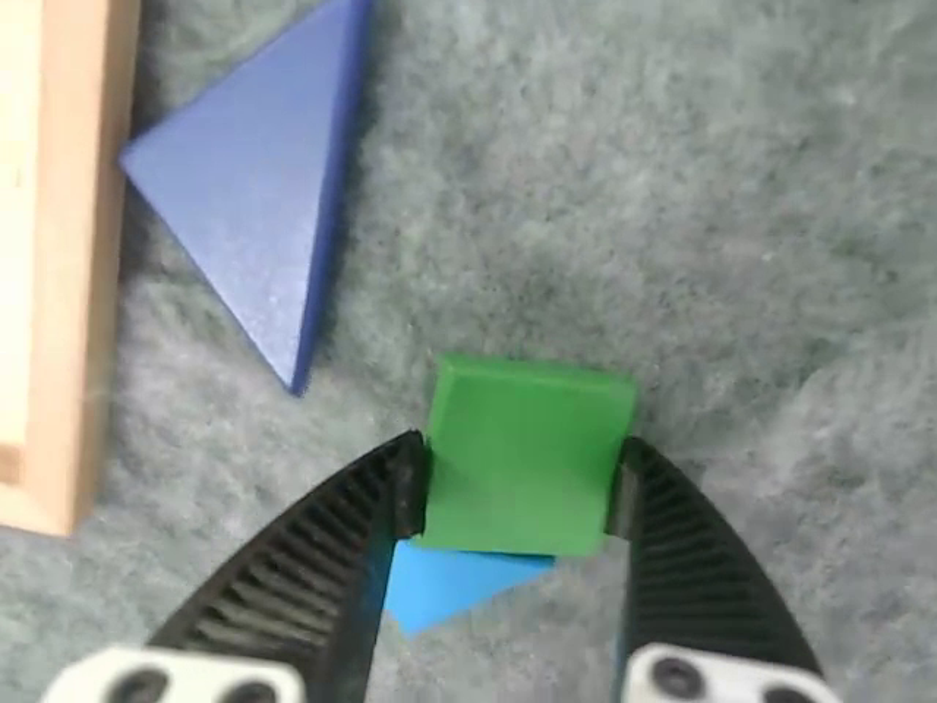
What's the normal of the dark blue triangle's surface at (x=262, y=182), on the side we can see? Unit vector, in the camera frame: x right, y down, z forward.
x=-0.08, y=0.37, z=-0.92
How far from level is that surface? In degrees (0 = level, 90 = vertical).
4 deg
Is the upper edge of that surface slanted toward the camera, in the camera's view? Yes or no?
Yes
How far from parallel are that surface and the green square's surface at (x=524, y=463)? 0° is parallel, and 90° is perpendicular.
7 deg
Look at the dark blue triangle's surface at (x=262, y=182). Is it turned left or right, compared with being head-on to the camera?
Left
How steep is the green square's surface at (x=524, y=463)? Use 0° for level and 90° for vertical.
3 deg
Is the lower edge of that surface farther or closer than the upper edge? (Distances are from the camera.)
Farther
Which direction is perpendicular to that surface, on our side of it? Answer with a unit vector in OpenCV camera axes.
x=0.03, y=0.40, z=-0.92
